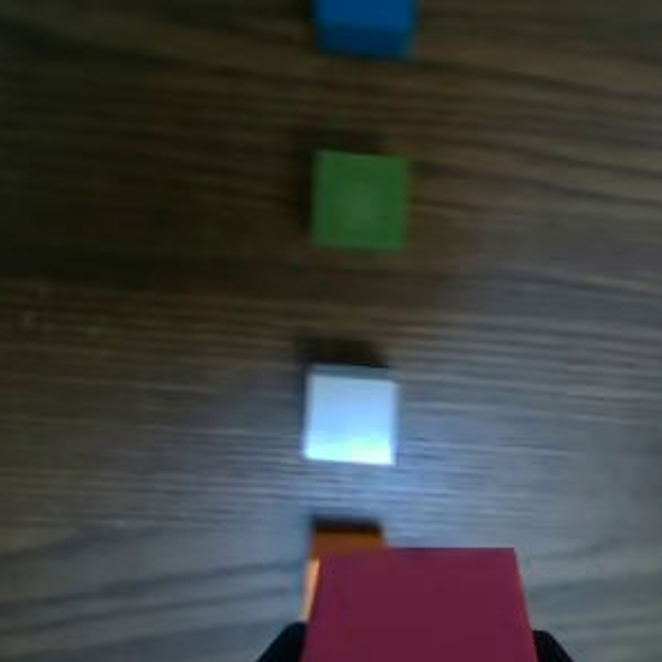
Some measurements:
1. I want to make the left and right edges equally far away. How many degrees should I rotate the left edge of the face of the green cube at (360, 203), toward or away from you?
Turn it 5 degrees away from me.
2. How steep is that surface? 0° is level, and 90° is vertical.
3 degrees.
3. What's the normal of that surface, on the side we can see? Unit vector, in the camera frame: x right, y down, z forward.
[0.05, 0.08, -1.00]
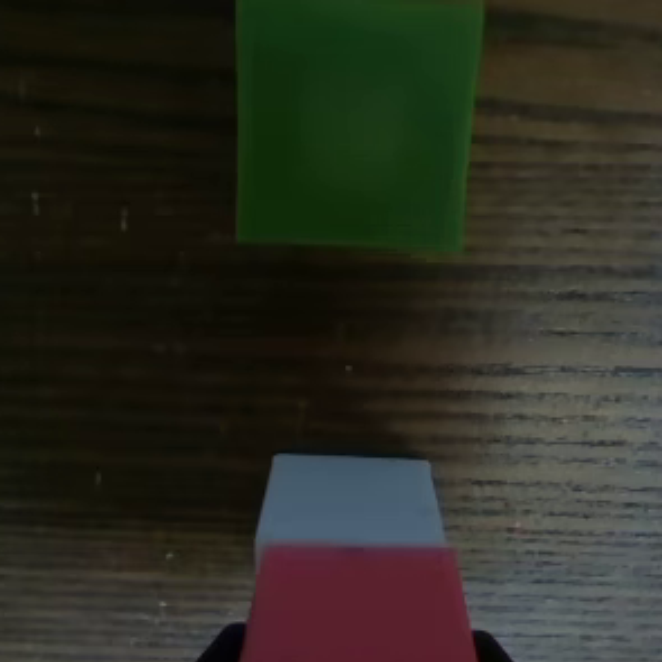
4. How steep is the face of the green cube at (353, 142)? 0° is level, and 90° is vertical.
2 degrees.
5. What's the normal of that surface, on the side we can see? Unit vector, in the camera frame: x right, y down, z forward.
[0.02, 0.25, -0.97]
